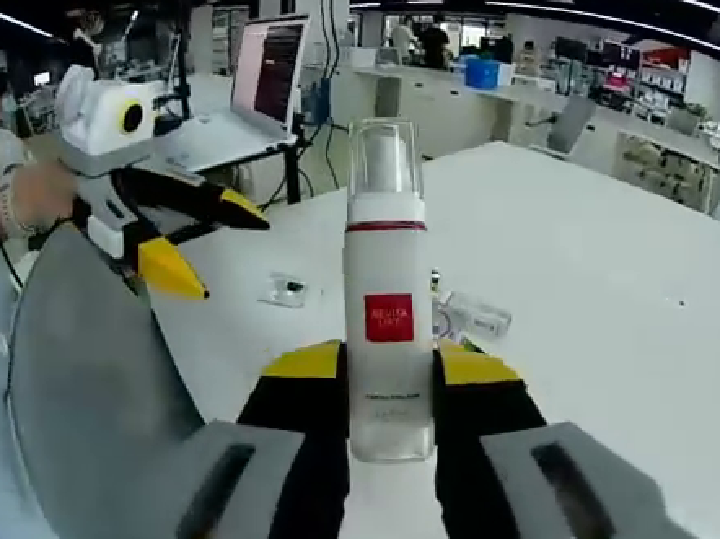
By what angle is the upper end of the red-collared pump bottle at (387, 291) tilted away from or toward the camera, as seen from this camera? 5 deg away.
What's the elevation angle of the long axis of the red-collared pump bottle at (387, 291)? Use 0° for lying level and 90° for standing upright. 45 deg.
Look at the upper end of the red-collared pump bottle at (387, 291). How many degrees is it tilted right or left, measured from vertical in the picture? 1 deg left.
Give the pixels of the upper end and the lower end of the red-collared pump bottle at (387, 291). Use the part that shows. (385, 119) and (391, 461)
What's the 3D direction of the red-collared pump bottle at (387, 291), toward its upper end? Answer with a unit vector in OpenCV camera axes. x=0.00, y=-0.99, z=0.13
